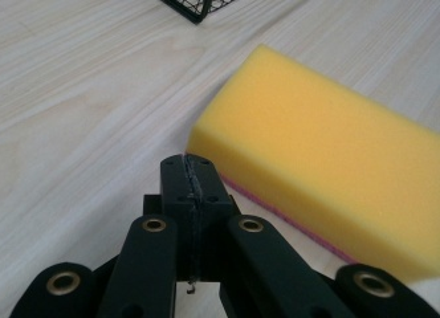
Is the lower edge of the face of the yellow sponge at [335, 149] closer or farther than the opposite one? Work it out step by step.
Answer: Normal (right, down, forward): [0.25, -0.47, -0.85]
Result: closer
